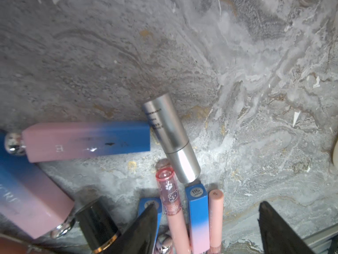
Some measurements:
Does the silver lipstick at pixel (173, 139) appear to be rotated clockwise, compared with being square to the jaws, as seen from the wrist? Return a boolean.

false

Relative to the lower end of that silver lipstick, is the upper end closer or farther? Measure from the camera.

closer

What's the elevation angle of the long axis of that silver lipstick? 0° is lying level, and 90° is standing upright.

5 deg

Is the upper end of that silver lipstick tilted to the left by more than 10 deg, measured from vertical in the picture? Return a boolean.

true

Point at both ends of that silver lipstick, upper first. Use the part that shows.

(153, 97) and (193, 181)

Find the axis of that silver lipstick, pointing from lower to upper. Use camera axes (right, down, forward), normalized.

x=-0.42, y=-0.88, z=-0.23

